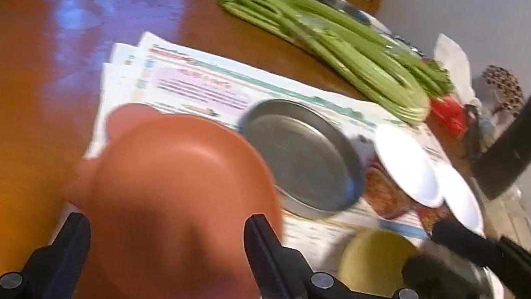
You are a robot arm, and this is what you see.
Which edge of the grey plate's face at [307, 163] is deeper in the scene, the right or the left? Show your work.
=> Normal (right, down, forward): [0.43, -0.63, -0.65]
Result: right
